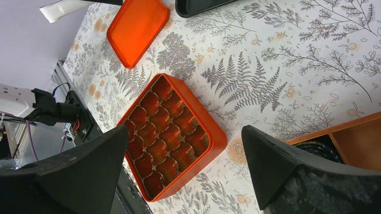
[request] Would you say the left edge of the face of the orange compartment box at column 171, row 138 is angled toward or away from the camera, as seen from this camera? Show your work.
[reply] Normal (right, down, forward): [-0.53, -0.15, -0.84]
Result: away
